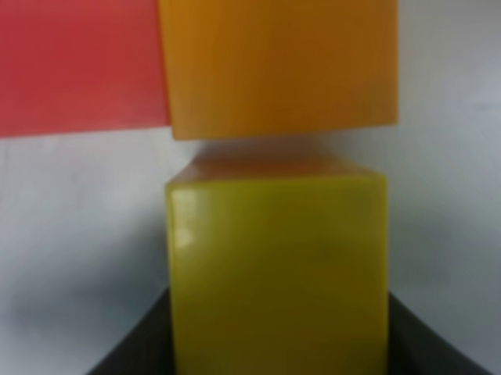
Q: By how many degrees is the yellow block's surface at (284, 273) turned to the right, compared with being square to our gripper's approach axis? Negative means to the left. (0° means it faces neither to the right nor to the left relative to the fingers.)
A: -2
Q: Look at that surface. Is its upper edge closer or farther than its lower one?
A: Closer
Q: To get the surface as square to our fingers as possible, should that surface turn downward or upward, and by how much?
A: Turn it down by 11 deg
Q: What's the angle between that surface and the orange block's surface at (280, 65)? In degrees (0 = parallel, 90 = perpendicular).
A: 3 deg
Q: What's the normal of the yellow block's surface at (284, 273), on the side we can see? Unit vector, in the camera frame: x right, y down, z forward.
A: (0.00, 0.20, -0.98)
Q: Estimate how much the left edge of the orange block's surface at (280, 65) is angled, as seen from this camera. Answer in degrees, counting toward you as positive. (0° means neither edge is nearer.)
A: 4
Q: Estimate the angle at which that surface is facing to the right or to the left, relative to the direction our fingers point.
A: Left by 1 deg
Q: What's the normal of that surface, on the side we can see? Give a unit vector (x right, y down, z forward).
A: (0.02, 0.16, -0.99)
